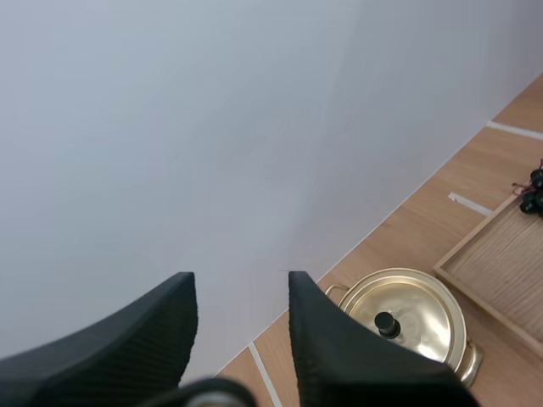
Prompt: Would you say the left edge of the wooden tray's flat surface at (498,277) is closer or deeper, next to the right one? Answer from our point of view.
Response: Deeper.

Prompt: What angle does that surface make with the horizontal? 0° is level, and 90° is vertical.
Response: 6 deg.

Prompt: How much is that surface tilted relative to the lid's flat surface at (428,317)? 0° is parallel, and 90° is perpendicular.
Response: 7 deg.

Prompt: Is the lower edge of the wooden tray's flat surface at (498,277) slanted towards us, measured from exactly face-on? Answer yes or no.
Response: Yes.

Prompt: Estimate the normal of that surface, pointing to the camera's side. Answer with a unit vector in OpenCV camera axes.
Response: x=-0.67, y=-0.41, z=-0.62

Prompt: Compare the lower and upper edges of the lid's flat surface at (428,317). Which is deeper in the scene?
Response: Upper.

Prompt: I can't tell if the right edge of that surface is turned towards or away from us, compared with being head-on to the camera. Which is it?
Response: Towards.

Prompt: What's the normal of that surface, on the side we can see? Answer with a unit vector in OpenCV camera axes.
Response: x=-0.58, y=-0.50, z=-0.64

